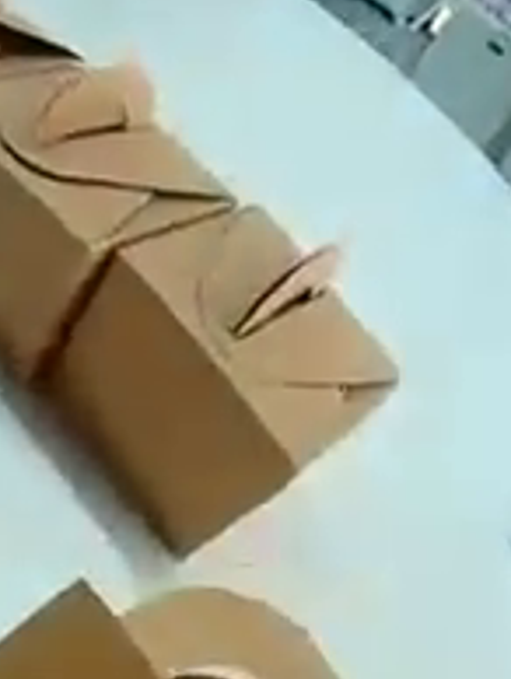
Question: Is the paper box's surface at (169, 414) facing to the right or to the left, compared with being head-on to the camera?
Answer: Left.

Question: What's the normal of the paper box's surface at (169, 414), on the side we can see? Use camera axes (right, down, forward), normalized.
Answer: x=-0.52, y=0.31, z=-0.79

